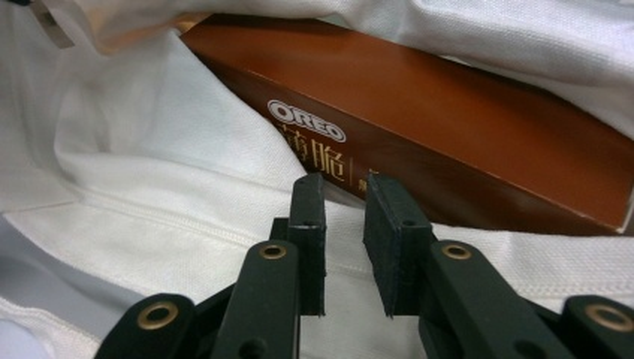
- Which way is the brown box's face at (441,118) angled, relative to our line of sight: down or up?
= Up
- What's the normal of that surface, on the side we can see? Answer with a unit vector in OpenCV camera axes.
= x=-0.08, y=-0.56, z=-0.82
